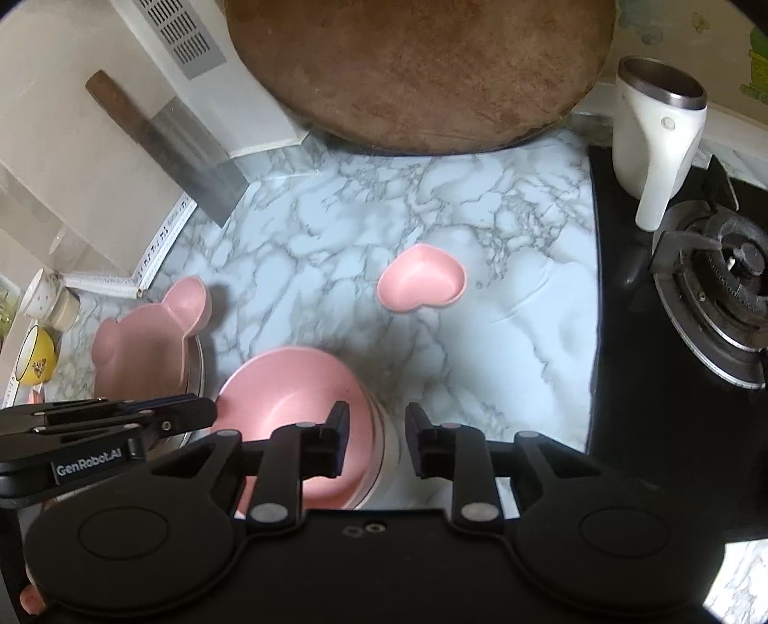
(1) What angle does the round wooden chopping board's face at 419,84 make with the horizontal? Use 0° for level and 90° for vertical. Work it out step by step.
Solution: Normal (right, down, forward): x=-0.17, y=0.90, z=-0.40
Up: x=-0.30, y=-0.49, z=-0.82
Result: 87 deg
